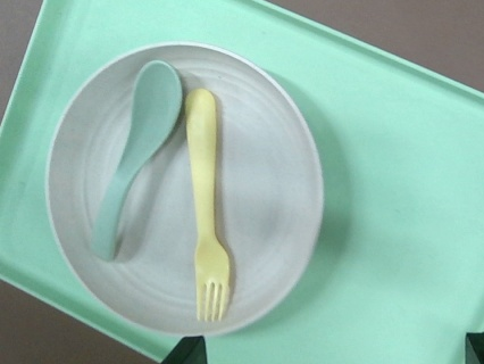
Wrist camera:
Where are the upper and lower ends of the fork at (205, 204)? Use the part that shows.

(196, 88) and (215, 320)

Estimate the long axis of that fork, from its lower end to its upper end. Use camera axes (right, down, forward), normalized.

(-0.07, -1.00, -0.05)

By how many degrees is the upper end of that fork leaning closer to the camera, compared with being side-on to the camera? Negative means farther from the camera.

6

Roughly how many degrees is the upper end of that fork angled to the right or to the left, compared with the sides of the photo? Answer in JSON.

{"direction": "left", "degrees": 5}

